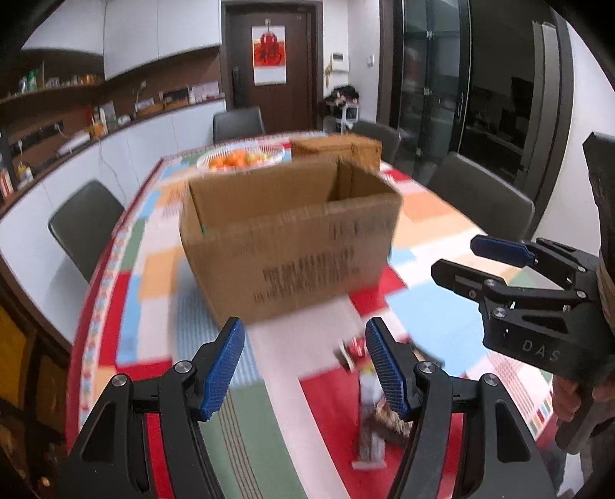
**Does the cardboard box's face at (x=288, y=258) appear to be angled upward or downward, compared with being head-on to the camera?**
downward

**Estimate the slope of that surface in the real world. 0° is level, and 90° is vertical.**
89 degrees

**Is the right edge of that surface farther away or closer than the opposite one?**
farther away

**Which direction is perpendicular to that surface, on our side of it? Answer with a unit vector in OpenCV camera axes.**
x=0.36, y=0.61, z=-0.71

